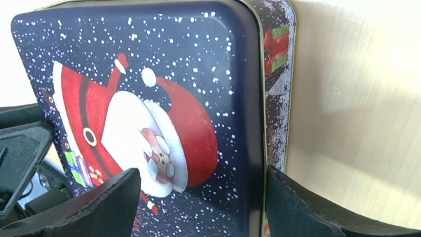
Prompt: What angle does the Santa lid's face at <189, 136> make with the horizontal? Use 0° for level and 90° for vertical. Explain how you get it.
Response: Normal (right, down, forward): [-0.54, 0.33, -0.78]
Up: [-0.60, 0.36, -0.71]
Result: 5°

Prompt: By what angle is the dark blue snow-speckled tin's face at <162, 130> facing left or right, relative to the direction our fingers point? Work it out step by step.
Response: Normal (right, down, forward): [-0.52, 0.35, -0.78]
Fingers: [-0.01, -0.72, 0.69]
Result: left by 34°

